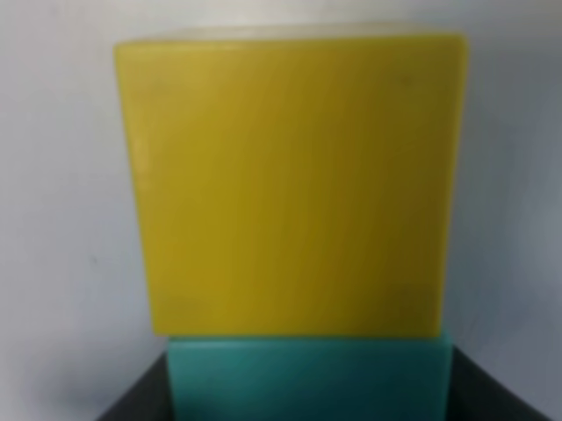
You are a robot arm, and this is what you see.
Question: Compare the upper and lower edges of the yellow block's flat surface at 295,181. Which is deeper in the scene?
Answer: The lower edge

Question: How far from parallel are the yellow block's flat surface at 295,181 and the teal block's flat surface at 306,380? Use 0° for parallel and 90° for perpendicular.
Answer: 1 deg

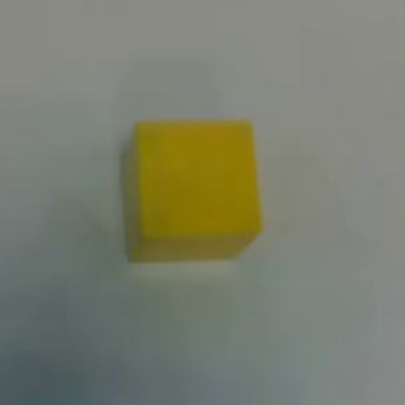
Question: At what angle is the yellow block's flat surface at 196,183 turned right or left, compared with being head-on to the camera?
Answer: 12 deg right

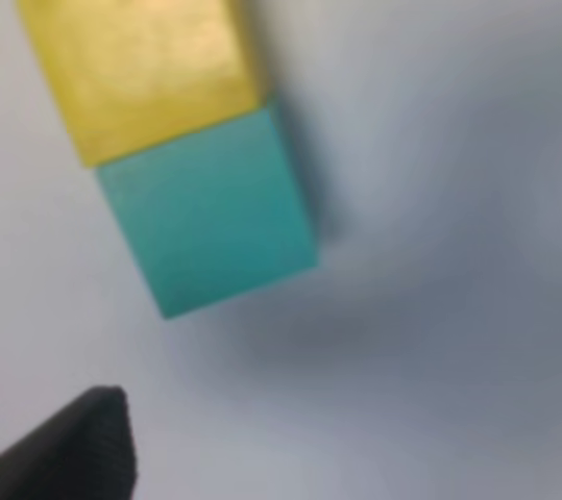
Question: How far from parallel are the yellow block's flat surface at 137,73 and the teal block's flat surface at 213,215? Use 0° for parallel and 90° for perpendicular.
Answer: 0 deg

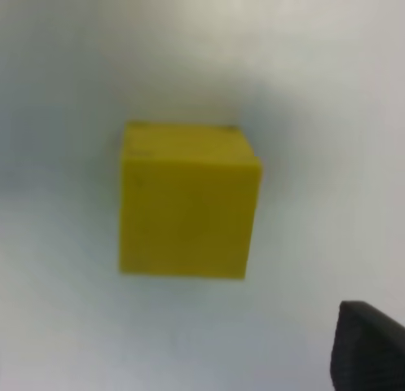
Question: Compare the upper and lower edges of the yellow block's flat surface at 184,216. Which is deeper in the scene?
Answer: The lower edge

